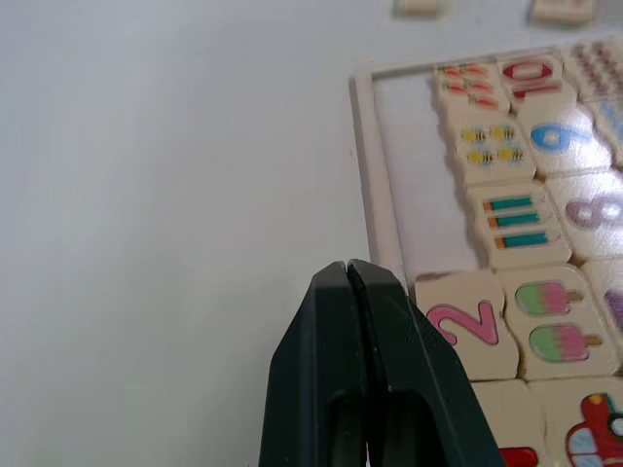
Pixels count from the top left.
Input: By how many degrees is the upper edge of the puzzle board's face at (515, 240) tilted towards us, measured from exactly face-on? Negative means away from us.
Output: -31
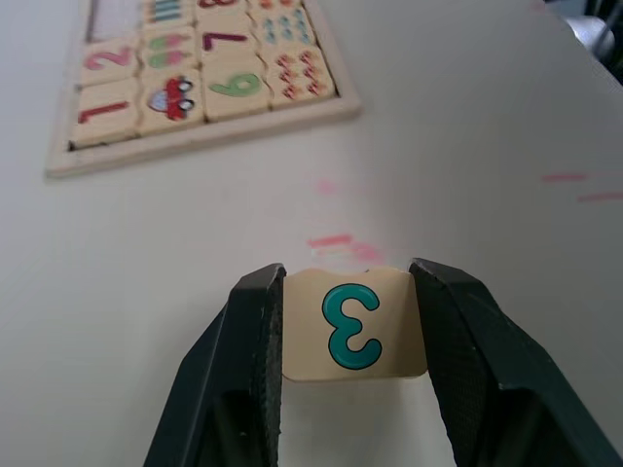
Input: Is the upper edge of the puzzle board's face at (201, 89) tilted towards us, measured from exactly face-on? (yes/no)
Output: no
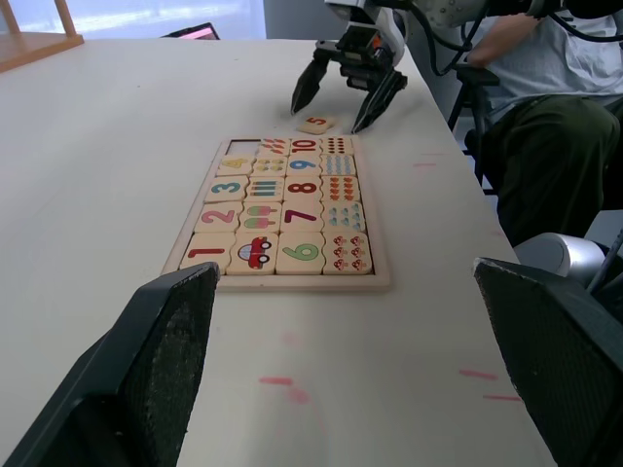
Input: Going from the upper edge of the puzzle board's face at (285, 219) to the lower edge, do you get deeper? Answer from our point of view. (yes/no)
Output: no
